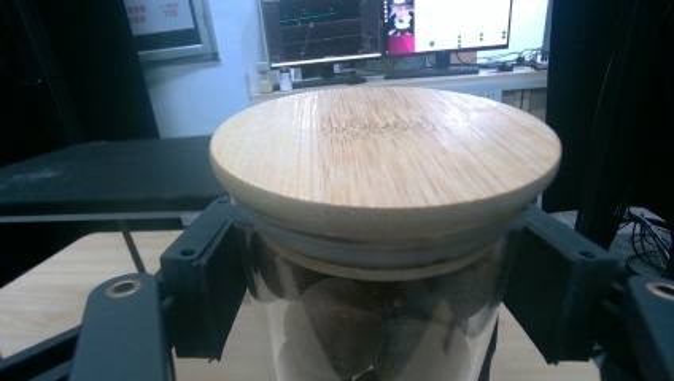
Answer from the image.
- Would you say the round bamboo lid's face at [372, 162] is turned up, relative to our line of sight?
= Yes.
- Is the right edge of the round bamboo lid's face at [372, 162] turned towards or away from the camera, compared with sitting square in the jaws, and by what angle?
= 1 degree towards.
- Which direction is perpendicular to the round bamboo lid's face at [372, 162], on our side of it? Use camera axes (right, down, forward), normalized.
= (-0.02, -0.86, -0.51)
